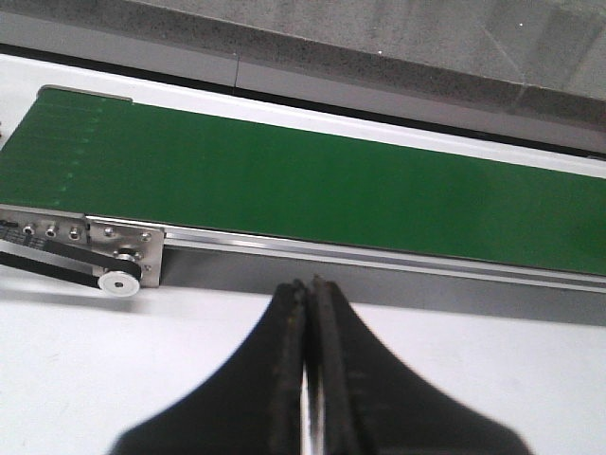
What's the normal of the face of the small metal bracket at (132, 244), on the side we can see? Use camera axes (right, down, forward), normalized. (0.09, 0.70, -0.71)
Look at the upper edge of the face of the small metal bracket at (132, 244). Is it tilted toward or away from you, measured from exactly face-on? Toward me.
